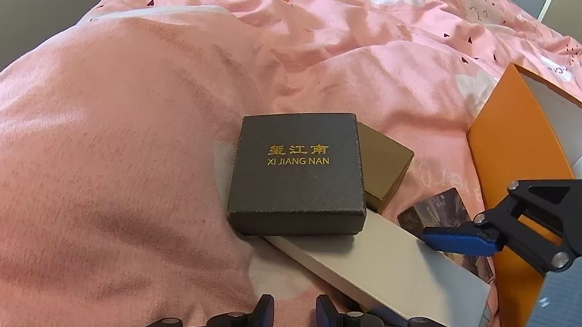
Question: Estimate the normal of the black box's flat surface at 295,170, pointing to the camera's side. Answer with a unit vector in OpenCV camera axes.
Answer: (-0.06, -0.59, -0.80)

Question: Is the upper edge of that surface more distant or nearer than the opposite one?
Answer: More distant

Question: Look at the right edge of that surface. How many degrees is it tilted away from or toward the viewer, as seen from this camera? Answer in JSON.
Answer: {"direction": "toward", "degrees": 3}

